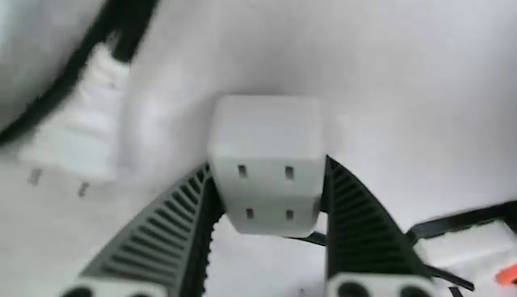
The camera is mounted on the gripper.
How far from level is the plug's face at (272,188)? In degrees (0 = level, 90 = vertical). 18°
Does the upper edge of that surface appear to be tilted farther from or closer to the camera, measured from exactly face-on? closer
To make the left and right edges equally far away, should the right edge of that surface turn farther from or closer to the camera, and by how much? turn it 8° farther from the camera
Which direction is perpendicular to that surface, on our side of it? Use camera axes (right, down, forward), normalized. [-0.10, 0.77, -0.64]
